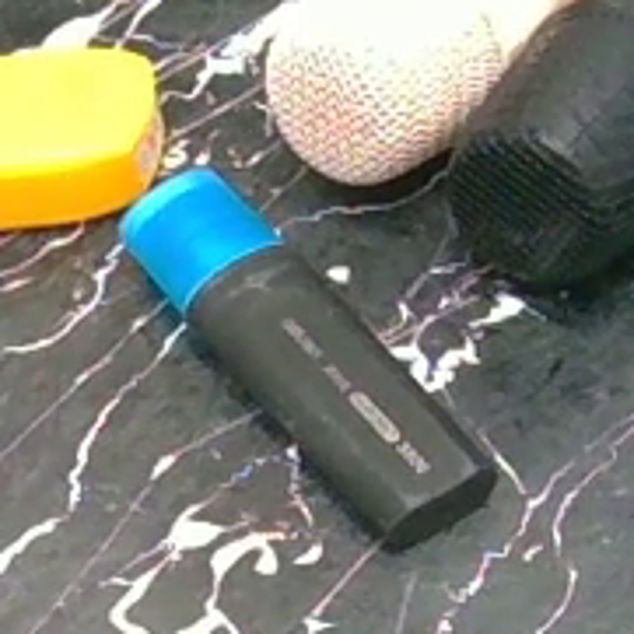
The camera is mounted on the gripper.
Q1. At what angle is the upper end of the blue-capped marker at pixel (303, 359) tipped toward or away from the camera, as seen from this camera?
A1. Away by 34 deg.

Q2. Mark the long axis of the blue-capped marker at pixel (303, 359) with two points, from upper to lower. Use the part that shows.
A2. (154, 188) and (451, 531)

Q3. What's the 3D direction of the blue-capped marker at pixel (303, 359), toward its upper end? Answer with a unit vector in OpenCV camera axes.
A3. x=-0.55, y=-0.61, z=0.57

